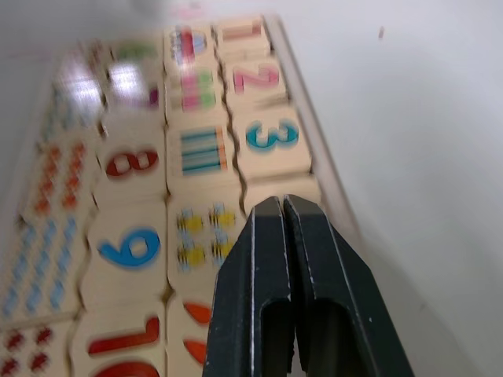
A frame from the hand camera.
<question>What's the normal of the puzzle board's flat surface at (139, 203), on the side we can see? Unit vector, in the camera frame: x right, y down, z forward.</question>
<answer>[-0.08, -0.51, -0.86]</answer>
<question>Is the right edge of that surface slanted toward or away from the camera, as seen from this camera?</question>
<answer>toward</answer>
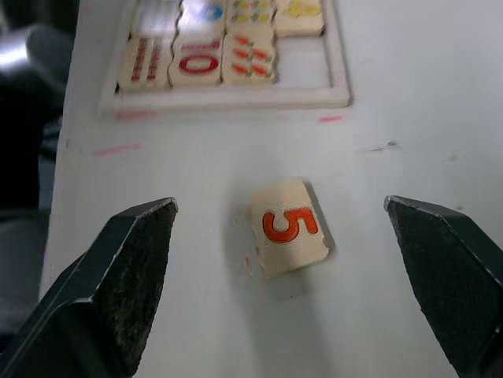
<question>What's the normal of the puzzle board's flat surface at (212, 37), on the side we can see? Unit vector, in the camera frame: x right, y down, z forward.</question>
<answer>[-0.03, -0.36, -0.93]</answer>
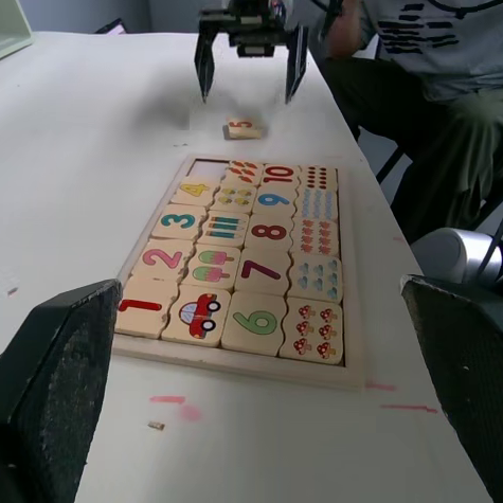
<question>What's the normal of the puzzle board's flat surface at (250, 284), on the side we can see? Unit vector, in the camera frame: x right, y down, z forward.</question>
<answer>[0.04, -0.78, -0.63]</answer>
